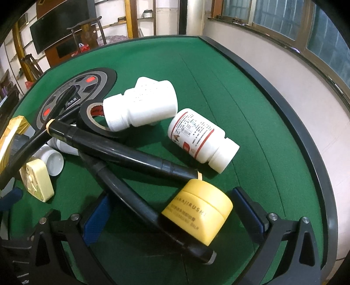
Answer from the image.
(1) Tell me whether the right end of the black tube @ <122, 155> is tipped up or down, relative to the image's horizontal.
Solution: Down
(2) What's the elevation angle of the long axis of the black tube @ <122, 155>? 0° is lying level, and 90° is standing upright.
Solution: 20 deg
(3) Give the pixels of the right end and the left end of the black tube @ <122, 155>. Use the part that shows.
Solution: <200, 179> and <48, 126>
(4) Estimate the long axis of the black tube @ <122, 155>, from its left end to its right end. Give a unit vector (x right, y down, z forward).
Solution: (0.92, 0.33, 0.21)
